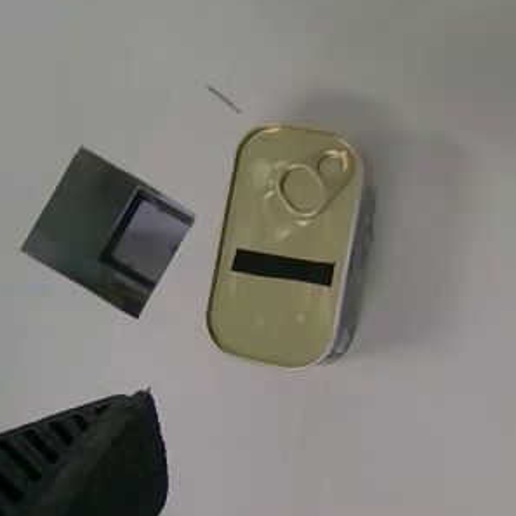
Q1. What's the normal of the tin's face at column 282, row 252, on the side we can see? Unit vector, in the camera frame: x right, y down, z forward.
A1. x=-0.30, y=-0.21, z=-0.93

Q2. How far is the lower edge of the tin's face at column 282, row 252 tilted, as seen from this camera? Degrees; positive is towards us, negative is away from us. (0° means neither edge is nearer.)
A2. 13

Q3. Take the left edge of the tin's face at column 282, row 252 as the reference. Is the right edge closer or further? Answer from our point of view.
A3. Closer.

